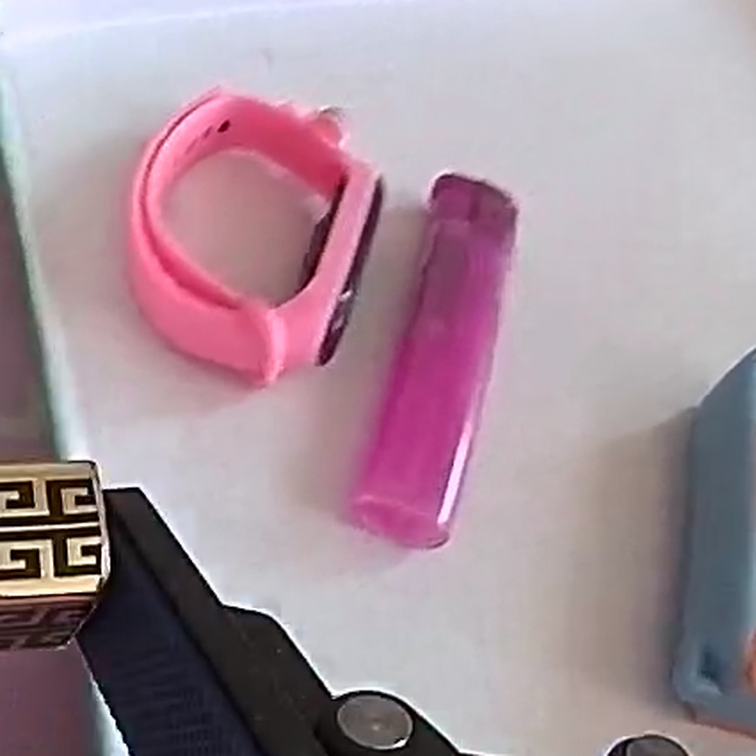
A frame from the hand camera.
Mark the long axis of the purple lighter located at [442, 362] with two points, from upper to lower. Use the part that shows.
[480, 178] and [390, 542]

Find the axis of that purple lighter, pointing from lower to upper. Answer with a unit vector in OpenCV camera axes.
[0.24, -0.79, 0.56]

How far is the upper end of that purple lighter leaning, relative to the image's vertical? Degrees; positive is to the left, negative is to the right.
-14

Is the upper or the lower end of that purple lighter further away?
the upper end

